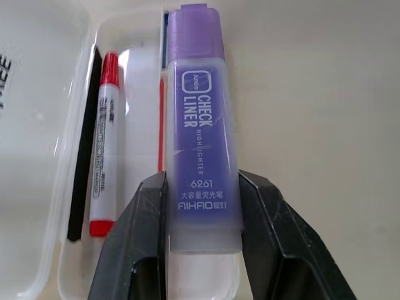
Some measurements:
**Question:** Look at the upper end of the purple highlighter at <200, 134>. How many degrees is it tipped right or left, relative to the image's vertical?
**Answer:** 5 degrees left

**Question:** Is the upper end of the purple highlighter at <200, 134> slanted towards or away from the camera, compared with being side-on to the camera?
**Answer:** away from the camera

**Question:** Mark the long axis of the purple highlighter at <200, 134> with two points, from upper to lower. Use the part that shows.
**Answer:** <190, 4> and <210, 253>

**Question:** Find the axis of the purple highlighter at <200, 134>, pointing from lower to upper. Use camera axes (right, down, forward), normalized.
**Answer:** (-0.07, -0.87, 0.49)

